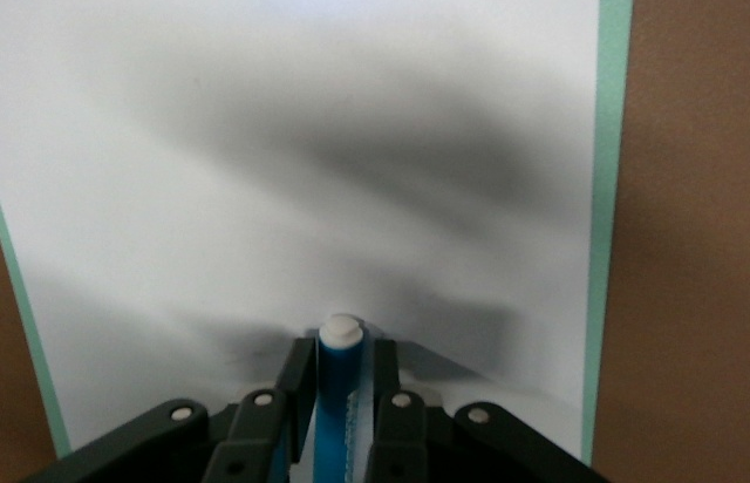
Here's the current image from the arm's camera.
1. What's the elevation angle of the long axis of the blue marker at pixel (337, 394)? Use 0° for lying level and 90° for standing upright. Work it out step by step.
Ends: upper (341, 315); lower (333, 482)
Axis, lower to upper (right, down, forward): (0.06, -0.94, -0.34)
Up: (-0.12, 0.33, -0.94)
Result: 0 deg.
